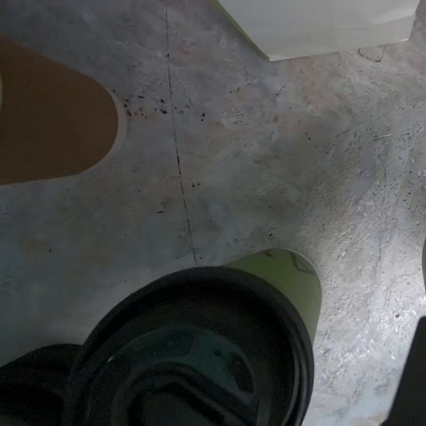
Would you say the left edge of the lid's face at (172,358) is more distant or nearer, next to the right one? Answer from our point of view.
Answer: More distant
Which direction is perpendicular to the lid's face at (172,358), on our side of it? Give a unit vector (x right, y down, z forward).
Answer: [-0.44, 0.04, -0.90]
